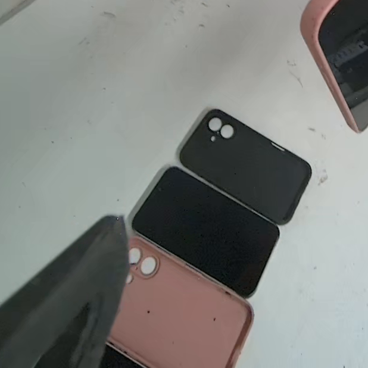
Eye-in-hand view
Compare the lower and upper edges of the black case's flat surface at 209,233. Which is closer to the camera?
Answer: The lower edge.
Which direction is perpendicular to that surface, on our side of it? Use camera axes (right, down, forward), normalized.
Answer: x=-0.04, y=-0.33, z=-0.94
